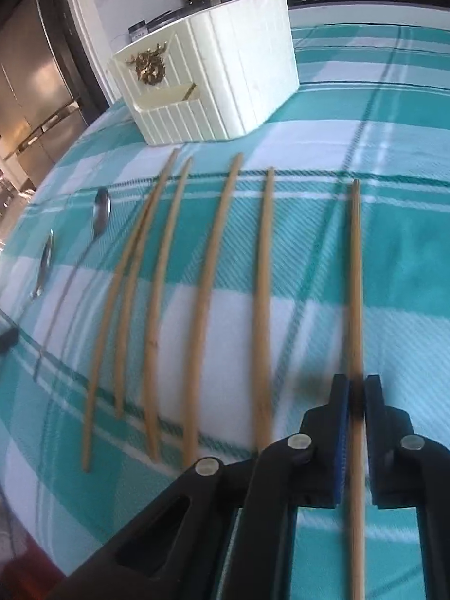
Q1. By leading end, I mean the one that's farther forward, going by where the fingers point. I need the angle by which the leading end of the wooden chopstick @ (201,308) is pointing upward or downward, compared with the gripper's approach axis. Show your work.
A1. Ends: upper (240,153); lower (192,466)
Axis, lower to upper (right, down, forward): [0.12, -0.90, 0.43]
Fingers: [0.41, -0.24, 0.88]
Result: Up by 50°.

